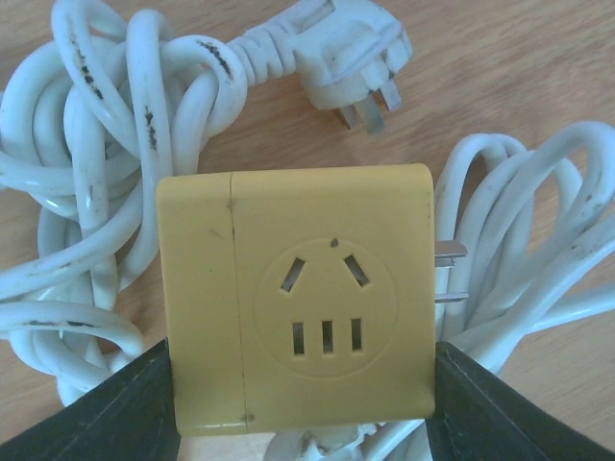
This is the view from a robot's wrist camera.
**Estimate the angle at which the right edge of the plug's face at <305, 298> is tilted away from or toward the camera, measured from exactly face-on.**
away by 2 deg

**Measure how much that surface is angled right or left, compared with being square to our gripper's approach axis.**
right by 3 deg

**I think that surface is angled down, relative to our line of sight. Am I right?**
yep

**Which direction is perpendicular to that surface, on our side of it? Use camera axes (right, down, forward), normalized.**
(0.04, 0.08, -1.00)

